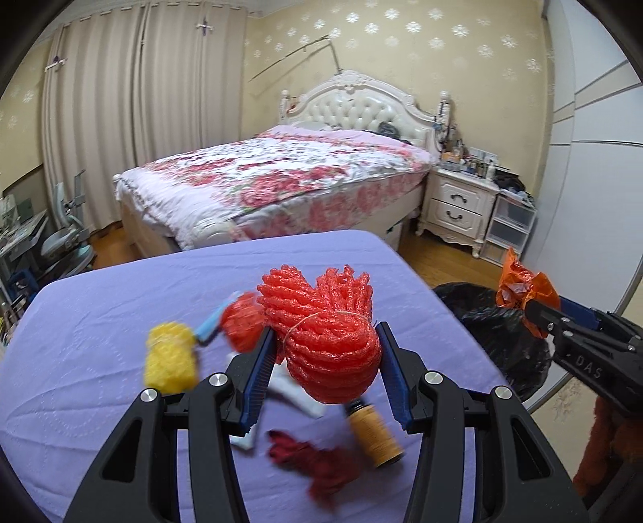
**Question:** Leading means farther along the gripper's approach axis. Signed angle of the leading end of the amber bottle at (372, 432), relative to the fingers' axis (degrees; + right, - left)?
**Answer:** -24

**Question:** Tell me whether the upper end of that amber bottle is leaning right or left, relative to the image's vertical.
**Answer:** left

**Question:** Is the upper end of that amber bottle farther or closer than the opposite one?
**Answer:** farther

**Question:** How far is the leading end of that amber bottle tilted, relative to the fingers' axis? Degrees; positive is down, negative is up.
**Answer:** -20

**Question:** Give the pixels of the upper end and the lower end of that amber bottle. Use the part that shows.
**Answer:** (353, 400) and (391, 464)

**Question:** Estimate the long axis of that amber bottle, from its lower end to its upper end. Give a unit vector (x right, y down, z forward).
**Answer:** x=-0.38, y=-0.51, z=0.77

